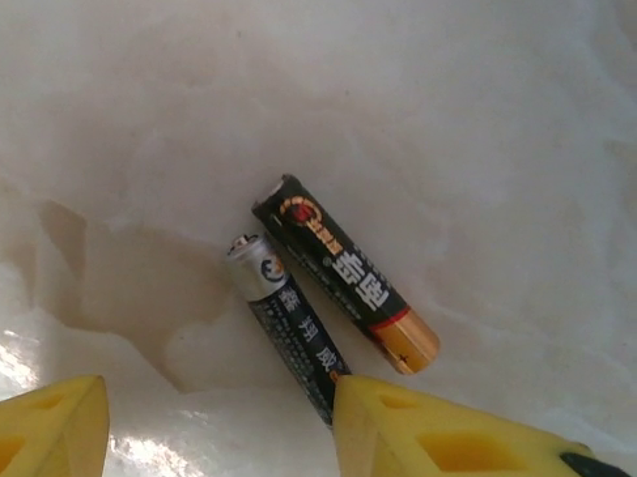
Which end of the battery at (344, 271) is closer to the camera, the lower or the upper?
upper
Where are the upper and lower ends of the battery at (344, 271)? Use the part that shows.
(269, 187) and (427, 365)
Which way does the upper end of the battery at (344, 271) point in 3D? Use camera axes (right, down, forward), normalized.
x=-0.64, y=-0.73, z=-0.24
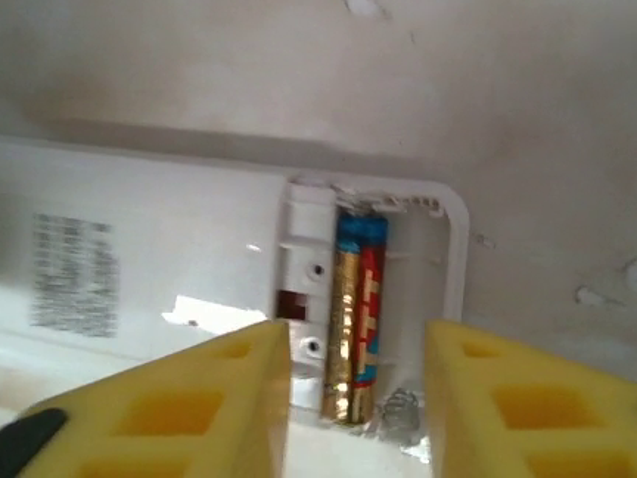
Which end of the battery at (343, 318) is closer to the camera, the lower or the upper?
upper
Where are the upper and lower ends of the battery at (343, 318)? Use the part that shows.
(349, 222) and (336, 422)
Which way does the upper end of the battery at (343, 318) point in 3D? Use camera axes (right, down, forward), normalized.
x=0.06, y=-0.98, z=-0.20
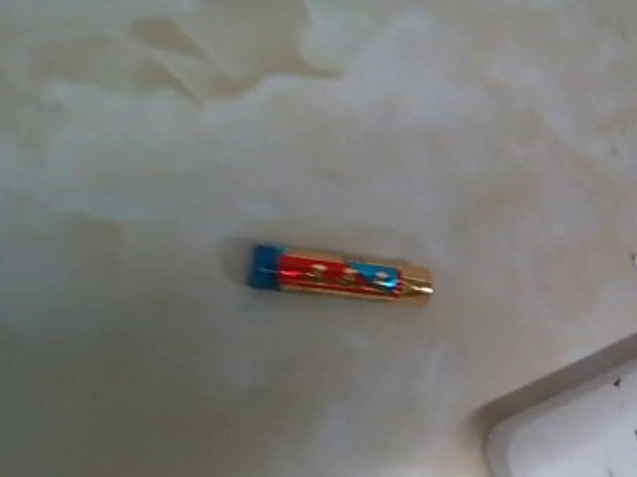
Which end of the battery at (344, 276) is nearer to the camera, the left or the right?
left
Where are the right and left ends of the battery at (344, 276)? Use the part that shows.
(432, 286) and (251, 265)
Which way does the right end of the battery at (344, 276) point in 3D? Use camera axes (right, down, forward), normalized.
x=0.97, y=0.12, z=0.22
